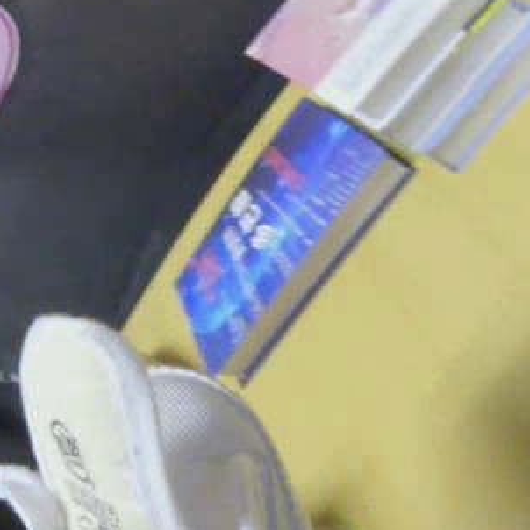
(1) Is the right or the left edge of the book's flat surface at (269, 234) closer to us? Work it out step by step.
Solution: Normal (right, down, forward): [-0.77, -0.31, -0.55]
Result: the right edge
